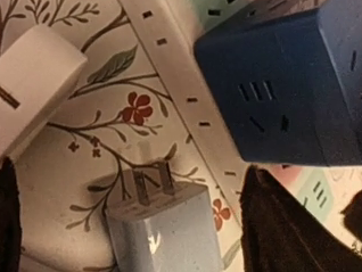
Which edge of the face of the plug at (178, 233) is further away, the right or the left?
right
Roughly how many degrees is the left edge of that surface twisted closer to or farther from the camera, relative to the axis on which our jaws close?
31° closer
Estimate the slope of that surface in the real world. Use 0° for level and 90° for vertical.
1°
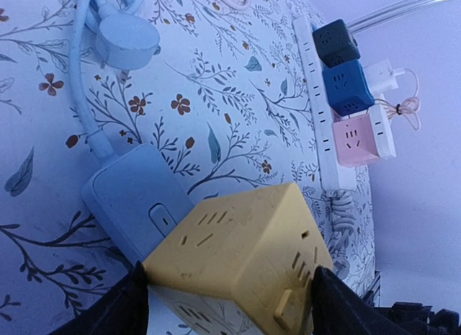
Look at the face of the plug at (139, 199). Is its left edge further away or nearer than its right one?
nearer
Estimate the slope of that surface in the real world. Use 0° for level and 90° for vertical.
3°
